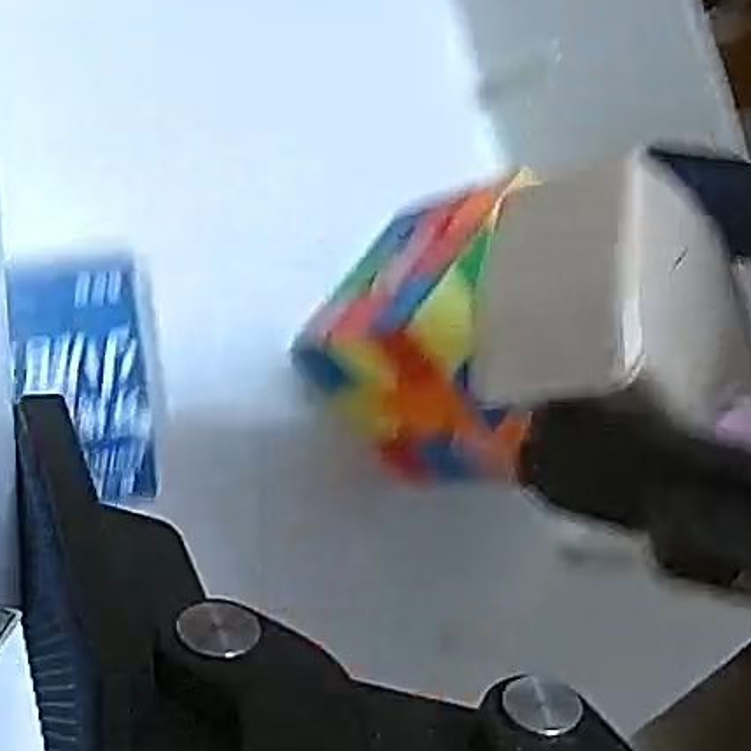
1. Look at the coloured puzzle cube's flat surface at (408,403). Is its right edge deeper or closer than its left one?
Closer.
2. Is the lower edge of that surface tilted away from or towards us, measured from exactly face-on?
Away from us.
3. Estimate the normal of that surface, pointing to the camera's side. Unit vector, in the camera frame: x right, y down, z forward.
(-0.56, 0.70, -0.44)
